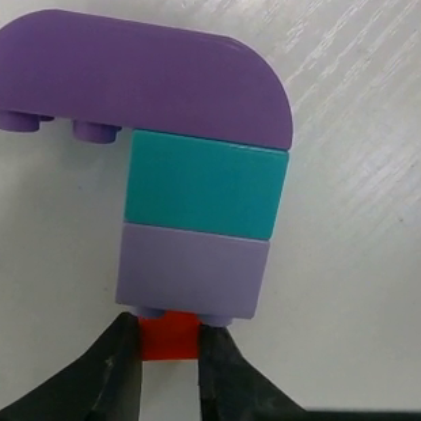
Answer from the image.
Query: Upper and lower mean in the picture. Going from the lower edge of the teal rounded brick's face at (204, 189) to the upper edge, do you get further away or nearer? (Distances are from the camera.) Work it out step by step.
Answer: Normal (right, down, forward): [0.08, 0.29, -0.95]
Result: Nearer
